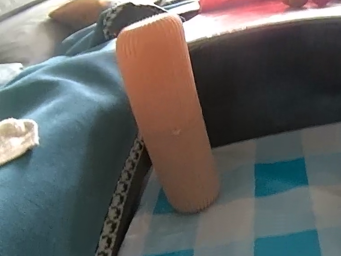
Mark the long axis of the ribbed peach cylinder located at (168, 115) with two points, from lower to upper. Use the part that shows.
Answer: (200, 210) and (145, 19)
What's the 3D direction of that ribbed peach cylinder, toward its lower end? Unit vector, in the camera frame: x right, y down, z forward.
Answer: x=0.32, y=0.87, z=0.38
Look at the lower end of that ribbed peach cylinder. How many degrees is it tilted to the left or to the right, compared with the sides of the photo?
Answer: To the right by 16°.
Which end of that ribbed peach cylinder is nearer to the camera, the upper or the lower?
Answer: The upper end.
